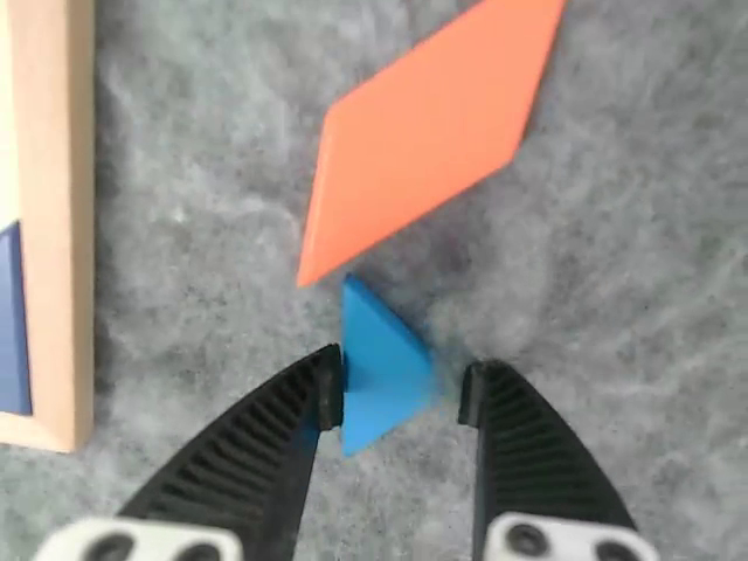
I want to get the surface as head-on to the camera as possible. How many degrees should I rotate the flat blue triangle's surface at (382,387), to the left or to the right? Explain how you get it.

Normal (right, down, forward): [-0.12, 0.42, -0.90]
Result: turn it 8 degrees to the right

